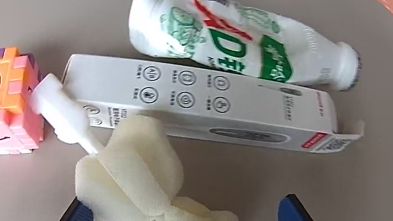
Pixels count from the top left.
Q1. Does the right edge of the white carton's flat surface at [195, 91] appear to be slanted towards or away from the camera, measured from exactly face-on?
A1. Away.

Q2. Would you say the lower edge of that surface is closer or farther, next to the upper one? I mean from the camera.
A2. Closer.

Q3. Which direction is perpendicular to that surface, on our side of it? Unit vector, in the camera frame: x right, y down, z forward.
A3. x=0.21, y=-0.38, z=-0.90

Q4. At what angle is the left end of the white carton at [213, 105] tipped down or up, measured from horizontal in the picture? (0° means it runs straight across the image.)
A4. 10 degrees up.

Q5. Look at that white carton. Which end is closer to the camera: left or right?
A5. Left.

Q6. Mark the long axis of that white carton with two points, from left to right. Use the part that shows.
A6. [62, 82] and [362, 135]

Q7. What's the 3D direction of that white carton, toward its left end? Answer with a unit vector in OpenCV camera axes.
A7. x=-0.97, y=-0.16, z=-0.19

